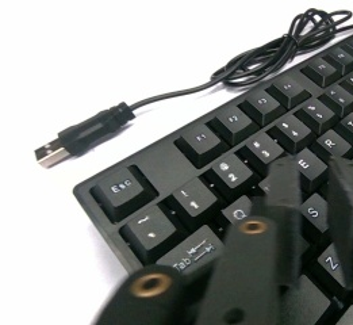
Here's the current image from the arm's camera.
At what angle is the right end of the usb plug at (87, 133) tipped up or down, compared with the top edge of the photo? 30° up.
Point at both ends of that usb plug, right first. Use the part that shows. (129, 109) and (38, 161)
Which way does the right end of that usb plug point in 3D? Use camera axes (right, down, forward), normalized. [0.80, -0.59, 0.11]
